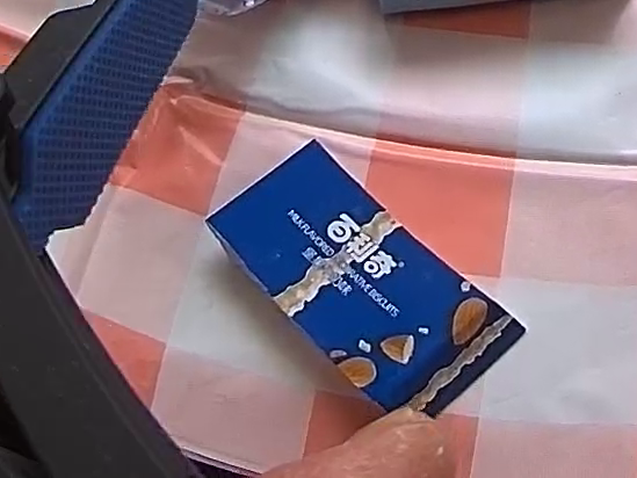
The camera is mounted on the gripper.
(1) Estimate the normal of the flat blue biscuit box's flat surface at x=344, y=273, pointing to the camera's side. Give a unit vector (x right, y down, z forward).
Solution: (-0.18, -0.25, -0.95)
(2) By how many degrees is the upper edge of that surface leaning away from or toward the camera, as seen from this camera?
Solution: away by 12°
